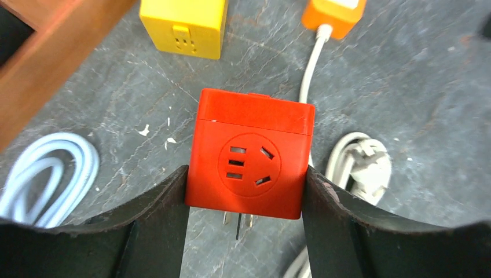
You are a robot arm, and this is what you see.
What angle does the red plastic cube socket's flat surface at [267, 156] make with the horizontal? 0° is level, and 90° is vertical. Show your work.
Normal (right, down, forward): x=0.05, y=0.00, z=-1.00
Up: x=0.10, y=-0.10, z=-0.99
Result: 6°
